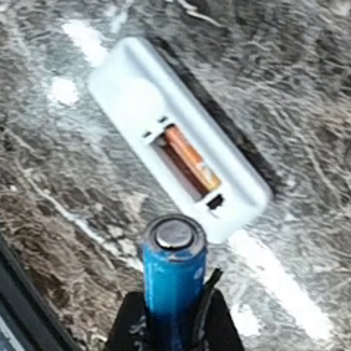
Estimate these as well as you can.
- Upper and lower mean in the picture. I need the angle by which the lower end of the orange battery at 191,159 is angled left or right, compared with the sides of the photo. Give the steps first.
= Ends: lower 216,189; upper 167,128
Result: 39° right
